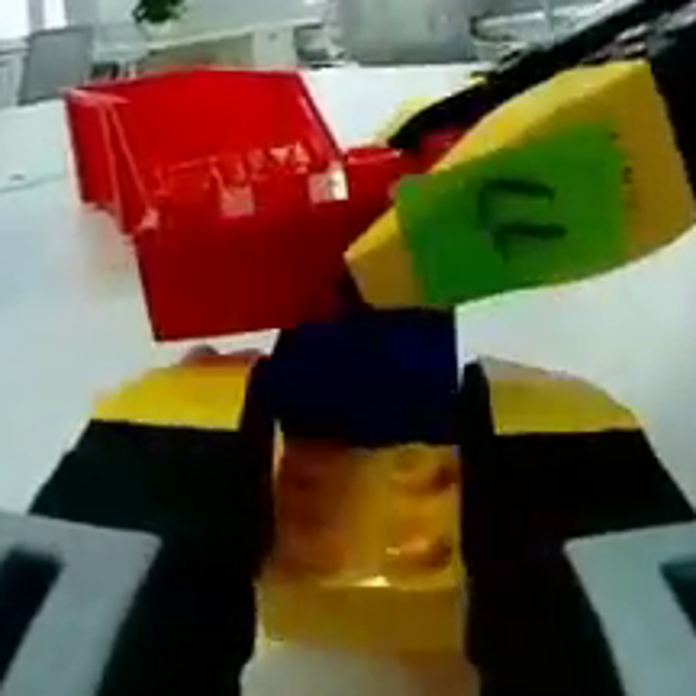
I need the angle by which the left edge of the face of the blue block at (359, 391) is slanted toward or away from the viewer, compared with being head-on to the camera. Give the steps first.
Normal (right, down, forward): [-0.08, 0.10, -0.99]
Result: 4 deg away

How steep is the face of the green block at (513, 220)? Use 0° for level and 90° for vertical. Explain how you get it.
Normal (right, down, forward): [-0.17, 0.43, -0.89]
Up: [-0.10, -0.87, -0.49]
Result: 86 deg

